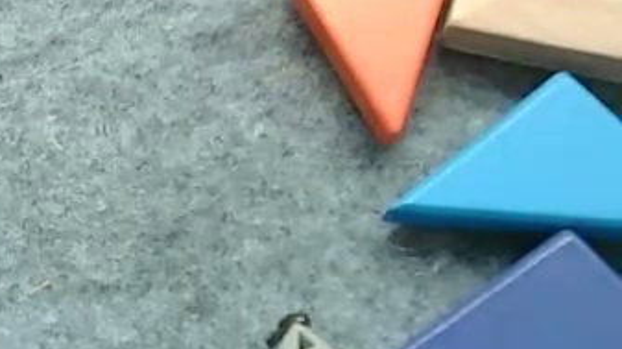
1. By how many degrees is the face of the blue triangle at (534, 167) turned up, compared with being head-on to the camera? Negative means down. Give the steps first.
Normal (right, down, forward): (0.05, -0.28, -0.96)
Result: 17
